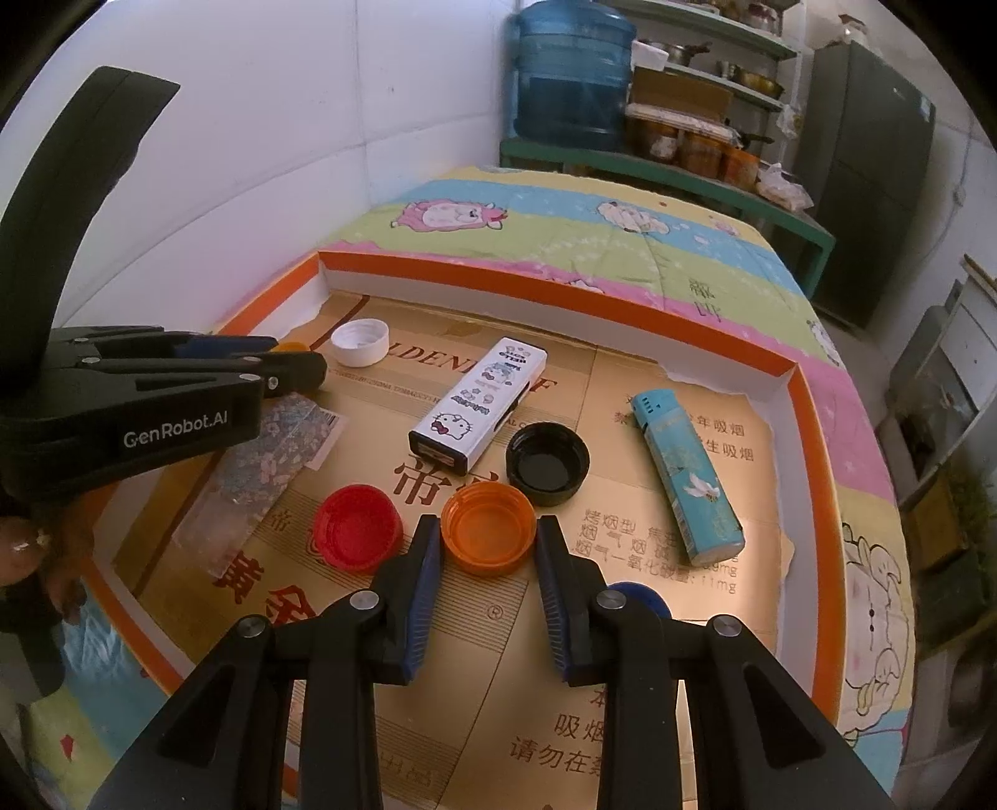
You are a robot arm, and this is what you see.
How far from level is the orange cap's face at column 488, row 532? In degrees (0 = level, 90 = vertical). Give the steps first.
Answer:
Normal (right, down, forward): (-0.06, -0.48, -0.87)
Up: (0.03, -0.69, -0.73)
Result: 15°
